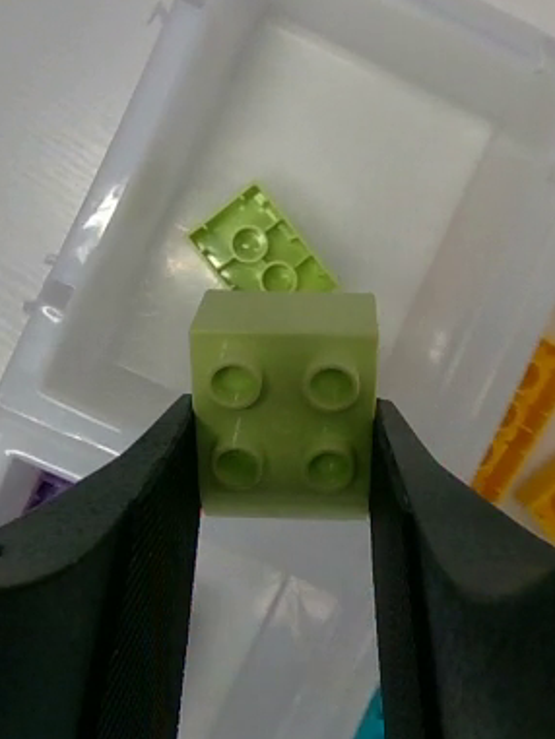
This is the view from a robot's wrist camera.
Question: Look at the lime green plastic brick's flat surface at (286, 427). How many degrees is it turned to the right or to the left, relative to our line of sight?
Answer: to the left by 1 degree

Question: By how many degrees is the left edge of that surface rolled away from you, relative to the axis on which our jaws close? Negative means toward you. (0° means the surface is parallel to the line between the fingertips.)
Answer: -2

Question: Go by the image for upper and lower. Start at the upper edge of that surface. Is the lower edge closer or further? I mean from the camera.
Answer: further

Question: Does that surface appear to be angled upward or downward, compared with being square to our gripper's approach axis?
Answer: upward

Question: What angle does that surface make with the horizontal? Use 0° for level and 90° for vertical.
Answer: 14 degrees

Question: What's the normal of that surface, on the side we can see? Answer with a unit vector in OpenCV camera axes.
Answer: x=-0.03, y=0.36, z=-0.93

